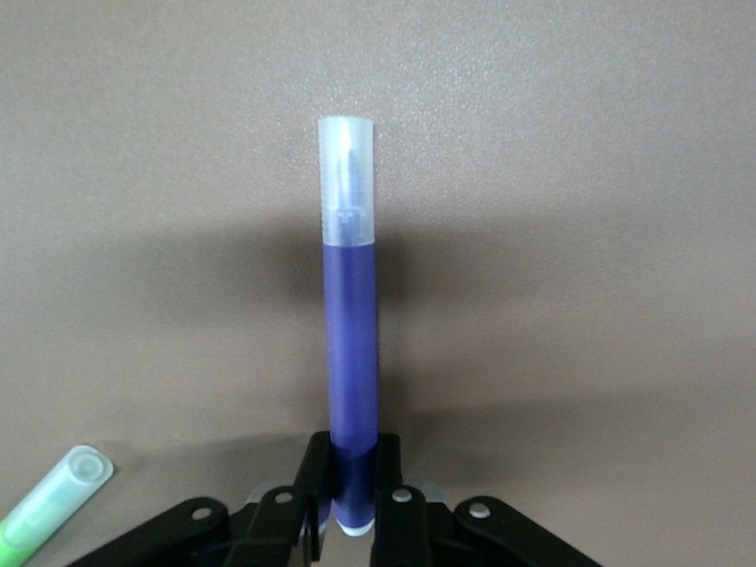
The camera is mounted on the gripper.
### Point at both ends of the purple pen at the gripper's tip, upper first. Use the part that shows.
column 346, row 116 and column 357, row 535

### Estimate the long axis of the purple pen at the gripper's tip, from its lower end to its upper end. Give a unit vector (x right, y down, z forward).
[-0.01, -0.99, -0.16]

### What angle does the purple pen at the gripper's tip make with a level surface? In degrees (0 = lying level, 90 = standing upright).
3 degrees

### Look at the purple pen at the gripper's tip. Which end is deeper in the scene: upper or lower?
lower

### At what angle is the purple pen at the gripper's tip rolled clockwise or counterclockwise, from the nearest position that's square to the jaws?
0 degrees

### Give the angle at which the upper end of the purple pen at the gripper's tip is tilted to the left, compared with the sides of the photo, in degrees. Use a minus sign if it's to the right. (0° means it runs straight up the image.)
1

